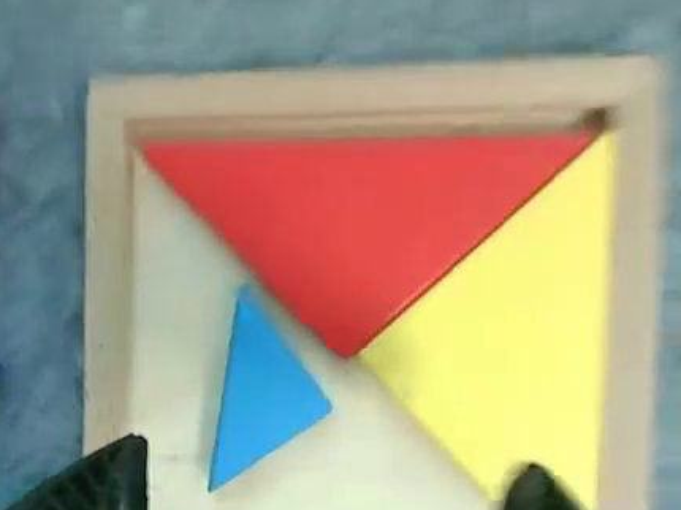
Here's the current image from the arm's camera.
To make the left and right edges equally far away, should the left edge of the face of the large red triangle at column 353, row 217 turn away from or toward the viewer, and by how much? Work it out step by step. Normal (right, down, forward): [0.00, -0.07, -1.00]
Result: turn it 1 deg away from the viewer
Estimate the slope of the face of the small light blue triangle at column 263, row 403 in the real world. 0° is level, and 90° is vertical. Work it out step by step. Normal (right, down, forward): [0.00, -0.08, -1.00]
Up: [0.00, -0.05, -1.00]
Result: 2 deg
